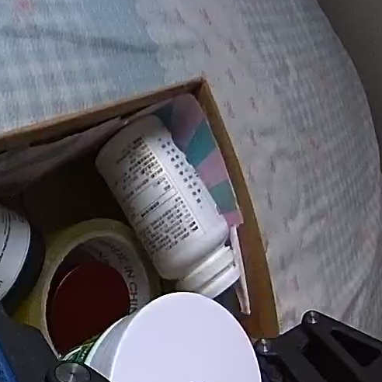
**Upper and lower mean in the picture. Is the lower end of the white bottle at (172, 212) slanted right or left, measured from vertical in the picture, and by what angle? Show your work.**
Ends: lower (219, 295); upper (119, 131)
Result: right by 32°

